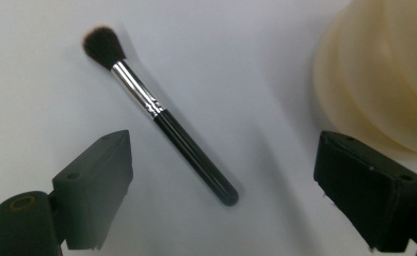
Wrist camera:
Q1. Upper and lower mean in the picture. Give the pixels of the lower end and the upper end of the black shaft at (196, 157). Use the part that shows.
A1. (235, 203) and (159, 113)

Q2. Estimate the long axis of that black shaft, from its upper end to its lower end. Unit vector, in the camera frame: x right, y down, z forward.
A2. [0.65, 0.76, -0.09]

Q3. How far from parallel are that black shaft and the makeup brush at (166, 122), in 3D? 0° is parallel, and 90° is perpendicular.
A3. 1 degree

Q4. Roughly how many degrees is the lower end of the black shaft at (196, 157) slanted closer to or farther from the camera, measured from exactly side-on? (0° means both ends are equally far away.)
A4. closer by 2 degrees

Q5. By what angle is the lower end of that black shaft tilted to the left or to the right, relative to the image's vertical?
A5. right by 40 degrees

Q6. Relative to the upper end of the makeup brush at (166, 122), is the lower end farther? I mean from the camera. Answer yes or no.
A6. no

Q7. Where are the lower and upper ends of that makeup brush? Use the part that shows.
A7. (235, 202) and (90, 32)

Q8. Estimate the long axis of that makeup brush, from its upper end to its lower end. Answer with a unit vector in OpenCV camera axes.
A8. [0.66, 0.75, -0.11]

